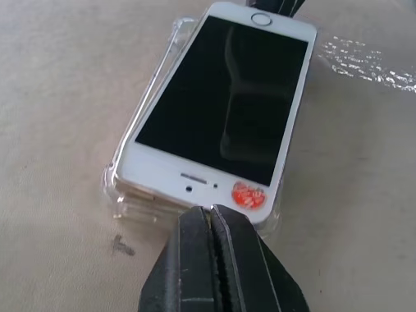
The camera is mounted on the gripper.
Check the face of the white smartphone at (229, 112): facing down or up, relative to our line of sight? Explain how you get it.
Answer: Normal (right, down, forward): [0.16, -0.56, -0.81]
Result: up
